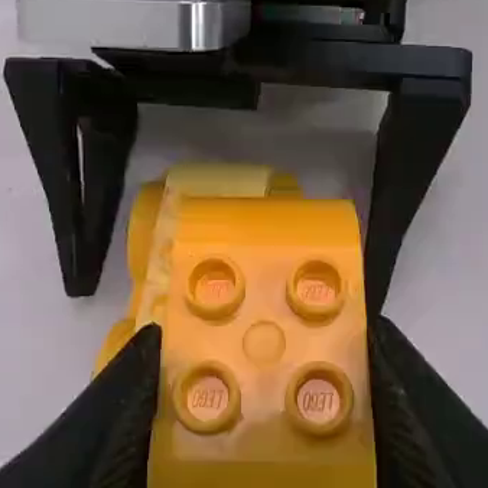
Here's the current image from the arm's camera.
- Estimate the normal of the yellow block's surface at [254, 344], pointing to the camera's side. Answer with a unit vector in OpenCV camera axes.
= x=-0.06, y=-0.32, z=-0.94
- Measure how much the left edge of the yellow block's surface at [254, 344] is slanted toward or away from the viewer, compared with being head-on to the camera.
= away by 2°
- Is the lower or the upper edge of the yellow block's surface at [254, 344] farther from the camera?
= upper
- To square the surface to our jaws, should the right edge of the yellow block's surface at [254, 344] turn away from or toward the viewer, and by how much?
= turn it away from the viewer by 1°
